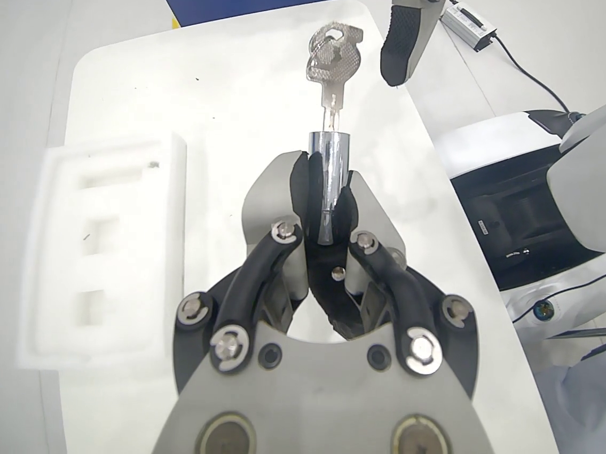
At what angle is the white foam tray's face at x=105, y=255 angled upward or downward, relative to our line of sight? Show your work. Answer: Normal (right, down, forward): [-0.05, -0.18, -0.98]
Result: 10° upward
